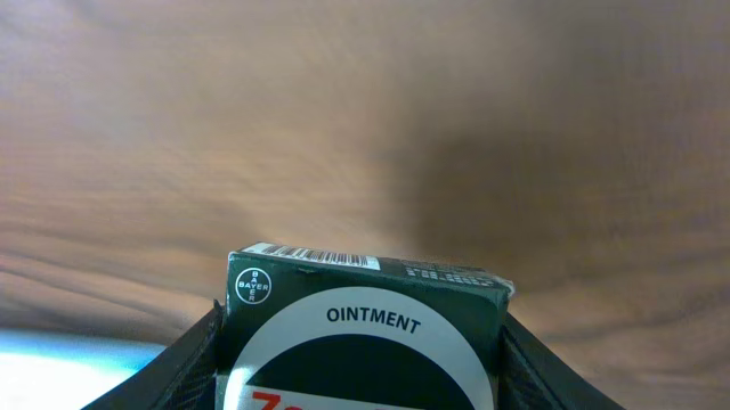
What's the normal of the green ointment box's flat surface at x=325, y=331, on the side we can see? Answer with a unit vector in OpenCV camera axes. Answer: x=-0.05, y=-0.09, z=-1.00
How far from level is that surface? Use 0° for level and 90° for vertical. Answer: 11°.
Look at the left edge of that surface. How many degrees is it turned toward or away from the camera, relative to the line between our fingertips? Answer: 3° away from the camera.
